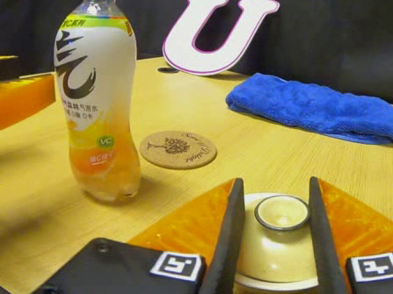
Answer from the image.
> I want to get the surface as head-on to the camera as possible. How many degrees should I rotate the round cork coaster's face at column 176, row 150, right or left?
Turn it 2° left
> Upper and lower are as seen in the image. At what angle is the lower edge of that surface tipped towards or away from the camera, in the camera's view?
61° towards
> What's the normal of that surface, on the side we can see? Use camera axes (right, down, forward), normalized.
x=0.04, y=-0.88, z=-0.47
